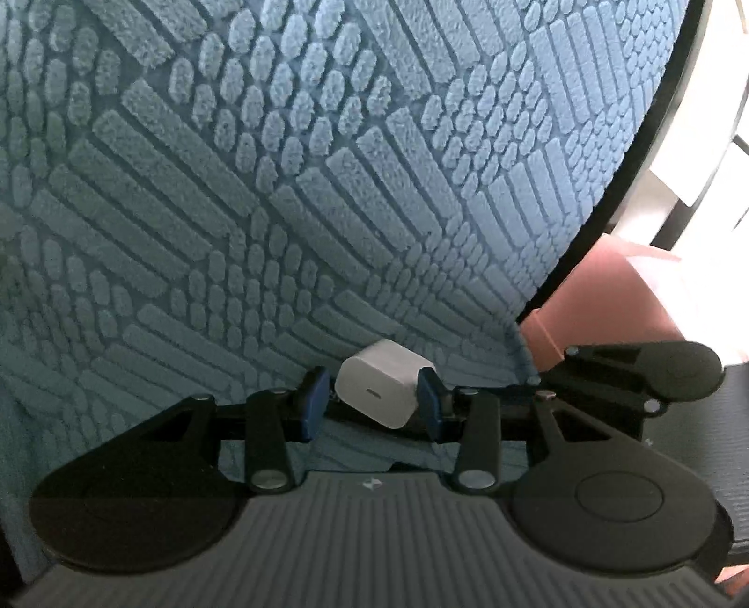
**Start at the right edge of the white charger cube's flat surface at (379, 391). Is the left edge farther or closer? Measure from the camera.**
Farther.

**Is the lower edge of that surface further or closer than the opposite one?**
Further.

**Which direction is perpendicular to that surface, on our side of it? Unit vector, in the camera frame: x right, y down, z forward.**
[-0.38, 0.17, -0.91]

